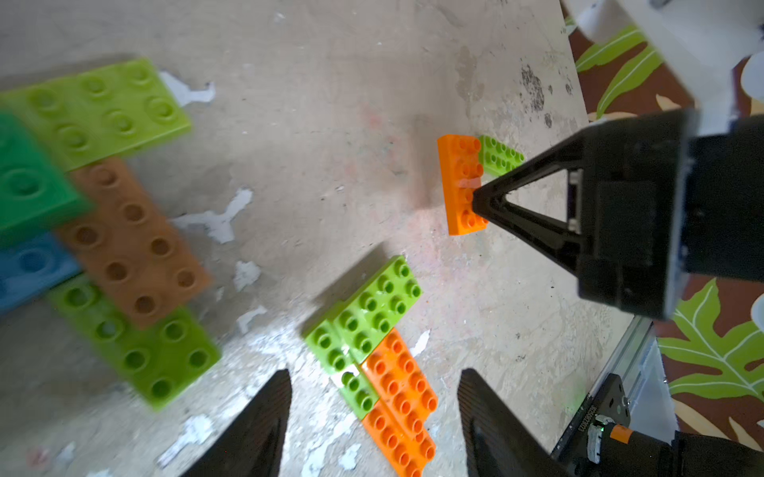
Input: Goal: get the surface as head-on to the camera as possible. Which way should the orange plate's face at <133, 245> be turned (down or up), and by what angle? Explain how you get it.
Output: Normal (right, down, forward): [0.52, -0.08, -0.85]
Result: Turn it 4° down
